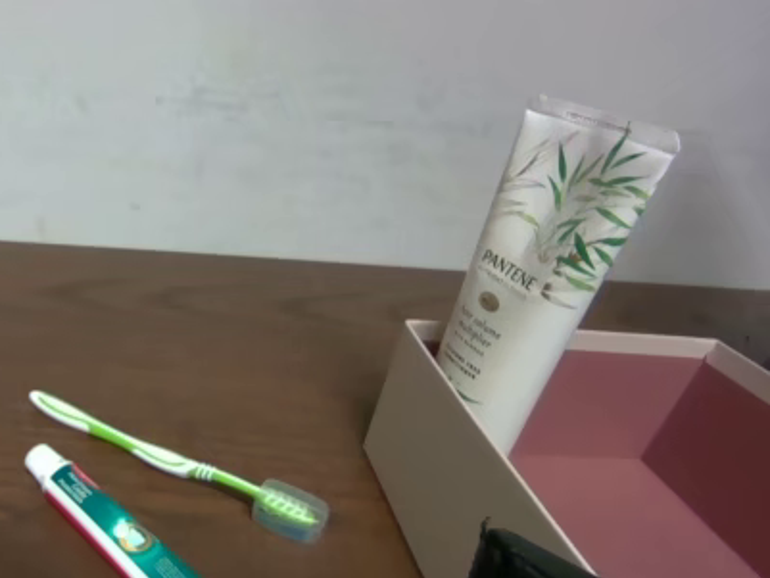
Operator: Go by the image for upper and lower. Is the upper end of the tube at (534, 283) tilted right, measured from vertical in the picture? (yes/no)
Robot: Yes
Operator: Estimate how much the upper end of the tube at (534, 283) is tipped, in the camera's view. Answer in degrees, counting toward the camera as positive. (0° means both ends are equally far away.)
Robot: 17
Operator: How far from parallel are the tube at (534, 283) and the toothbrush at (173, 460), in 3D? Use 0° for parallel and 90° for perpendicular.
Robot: 88°
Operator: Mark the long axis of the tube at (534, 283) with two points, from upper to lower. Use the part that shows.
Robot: (608, 106) and (469, 438)
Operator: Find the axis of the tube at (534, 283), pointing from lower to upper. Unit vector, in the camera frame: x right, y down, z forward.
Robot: (0.25, -0.91, -0.33)
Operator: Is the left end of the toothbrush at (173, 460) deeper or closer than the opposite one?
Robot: Deeper
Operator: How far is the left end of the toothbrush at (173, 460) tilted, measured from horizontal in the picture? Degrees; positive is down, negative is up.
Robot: -23
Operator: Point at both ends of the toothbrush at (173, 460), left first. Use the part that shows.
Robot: (27, 399) and (325, 523)
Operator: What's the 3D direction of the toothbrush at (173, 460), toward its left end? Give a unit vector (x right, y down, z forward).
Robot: (-0.96, -0.27, 0.12)
